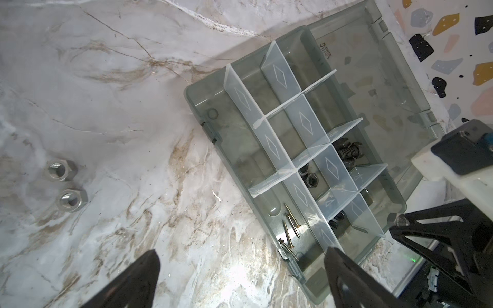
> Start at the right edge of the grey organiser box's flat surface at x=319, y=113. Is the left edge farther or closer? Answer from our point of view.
Closer.
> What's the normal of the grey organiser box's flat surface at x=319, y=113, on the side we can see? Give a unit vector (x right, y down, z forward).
x=0.24, y=-0.12, z=-0.96
